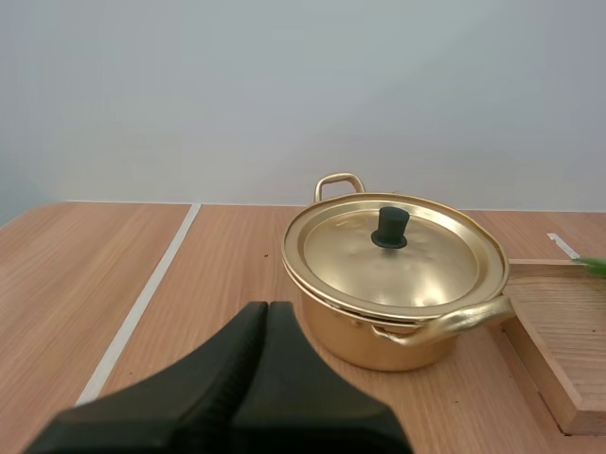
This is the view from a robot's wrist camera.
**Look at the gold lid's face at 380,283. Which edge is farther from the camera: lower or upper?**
The upper edge.

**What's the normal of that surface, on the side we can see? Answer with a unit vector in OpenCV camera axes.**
(-0.01, -0.85, -0.52)

